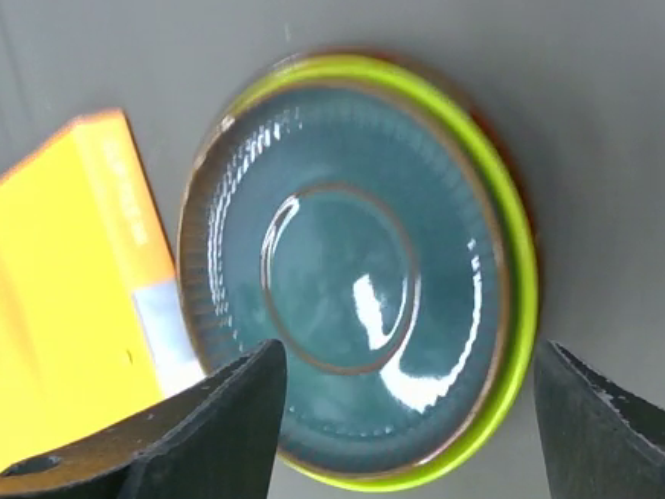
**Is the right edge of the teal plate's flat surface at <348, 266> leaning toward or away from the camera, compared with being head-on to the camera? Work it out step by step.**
Normal (right, down, forward): [-0.58, 0.11, -0.81]
Result: Toward the camera

